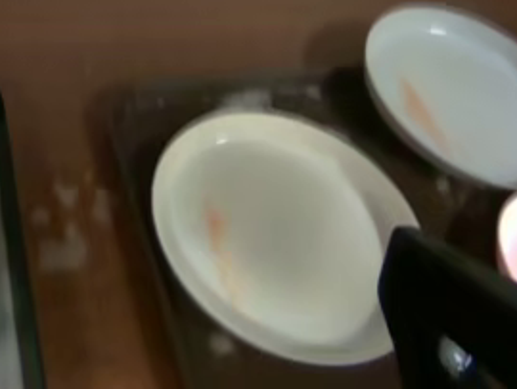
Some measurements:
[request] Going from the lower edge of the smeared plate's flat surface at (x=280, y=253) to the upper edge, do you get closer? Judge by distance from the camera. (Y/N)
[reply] N
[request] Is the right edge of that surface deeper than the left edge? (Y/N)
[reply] Y
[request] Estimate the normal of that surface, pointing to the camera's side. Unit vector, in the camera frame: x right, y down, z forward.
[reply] x=0.33, y=-0.54, z=-0.77
